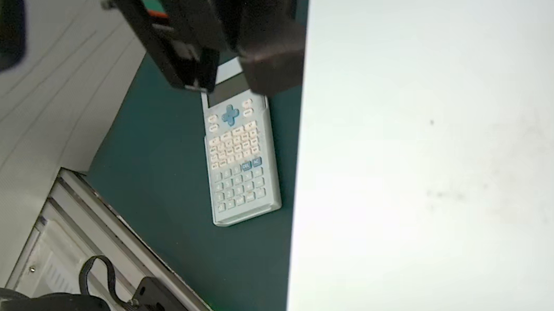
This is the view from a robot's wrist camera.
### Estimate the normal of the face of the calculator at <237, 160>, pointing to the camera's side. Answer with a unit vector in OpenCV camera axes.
x=-0.60, y=-0.36, z=-0.72

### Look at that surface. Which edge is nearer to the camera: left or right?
The right edge

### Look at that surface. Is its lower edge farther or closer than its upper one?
Closer

